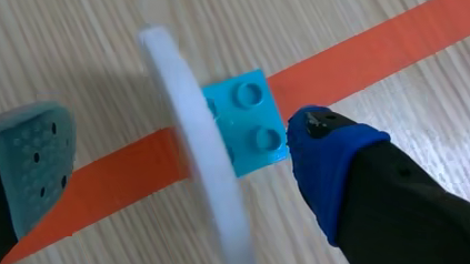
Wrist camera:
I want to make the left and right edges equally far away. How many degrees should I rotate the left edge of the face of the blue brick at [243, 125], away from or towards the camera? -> turn it away from the camera by 6°
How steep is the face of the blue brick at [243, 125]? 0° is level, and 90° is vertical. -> 1°
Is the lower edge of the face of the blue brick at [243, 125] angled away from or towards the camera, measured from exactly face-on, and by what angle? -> towards by 4°
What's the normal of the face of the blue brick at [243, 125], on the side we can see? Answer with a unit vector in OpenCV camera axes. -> x=0.08, y=-0.06, z=-1.00
